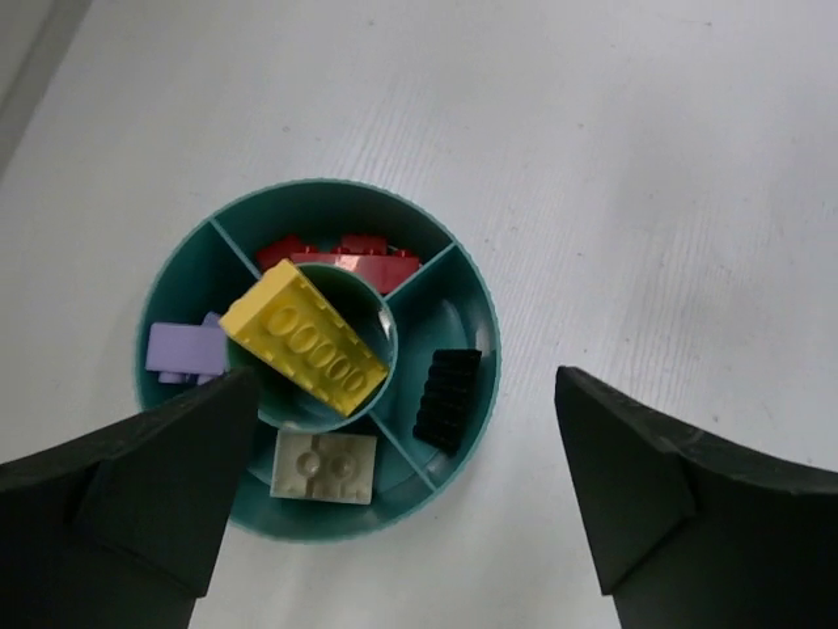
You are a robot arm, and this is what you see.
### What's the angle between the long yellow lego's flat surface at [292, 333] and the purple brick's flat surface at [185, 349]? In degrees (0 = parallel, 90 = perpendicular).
65°.

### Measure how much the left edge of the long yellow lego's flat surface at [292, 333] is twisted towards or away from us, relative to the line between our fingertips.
45° towards us.

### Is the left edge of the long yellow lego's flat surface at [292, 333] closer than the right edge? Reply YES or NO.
YES

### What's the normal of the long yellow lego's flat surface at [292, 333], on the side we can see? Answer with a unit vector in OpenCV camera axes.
[0.71, 0.52, -0.47]

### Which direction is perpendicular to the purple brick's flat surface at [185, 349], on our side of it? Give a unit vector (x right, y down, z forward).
[0.05, -0.16, -0.99]

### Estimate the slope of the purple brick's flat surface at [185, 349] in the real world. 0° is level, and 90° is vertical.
0°.

